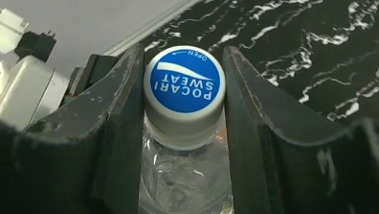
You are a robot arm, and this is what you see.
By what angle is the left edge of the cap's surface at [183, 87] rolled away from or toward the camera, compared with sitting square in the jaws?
Toward by 5°
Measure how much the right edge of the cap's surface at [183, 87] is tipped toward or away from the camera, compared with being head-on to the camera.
Away by 4°
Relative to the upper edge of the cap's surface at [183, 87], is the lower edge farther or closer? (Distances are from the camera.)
Closer
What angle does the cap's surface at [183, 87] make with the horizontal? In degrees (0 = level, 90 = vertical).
19°
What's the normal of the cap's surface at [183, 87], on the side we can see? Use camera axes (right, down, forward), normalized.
[0.08, -0.35, -0.93]
